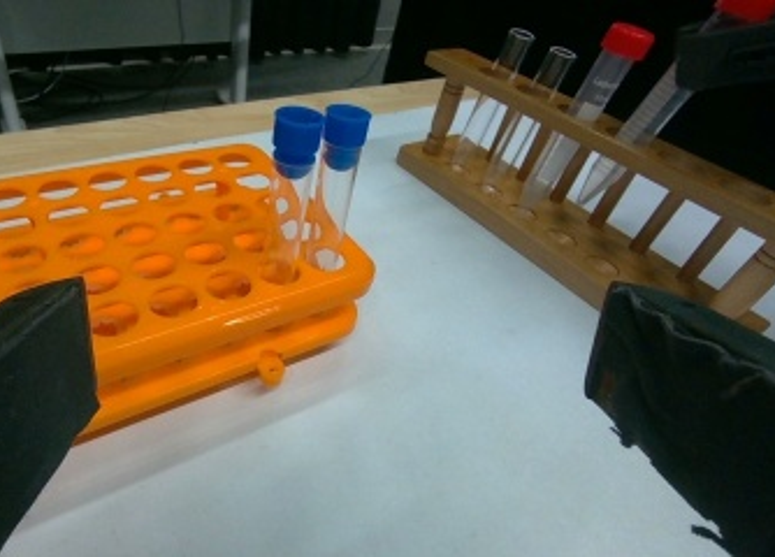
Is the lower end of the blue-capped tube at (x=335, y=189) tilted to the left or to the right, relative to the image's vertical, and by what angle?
12° to the left.
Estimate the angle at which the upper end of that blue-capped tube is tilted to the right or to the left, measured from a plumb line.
0°.
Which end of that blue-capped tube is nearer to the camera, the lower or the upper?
The upper end.
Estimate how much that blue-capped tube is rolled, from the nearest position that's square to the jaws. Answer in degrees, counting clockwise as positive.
8
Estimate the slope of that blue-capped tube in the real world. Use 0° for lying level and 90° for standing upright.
90°.
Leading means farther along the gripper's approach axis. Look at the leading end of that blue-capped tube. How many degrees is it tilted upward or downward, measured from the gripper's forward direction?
66° downward.
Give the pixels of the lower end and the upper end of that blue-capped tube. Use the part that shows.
(x=318, y=269) and (x=352, y=105)
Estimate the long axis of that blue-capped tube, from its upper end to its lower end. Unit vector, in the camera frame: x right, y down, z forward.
(-0.24, 0.75, 0.62)
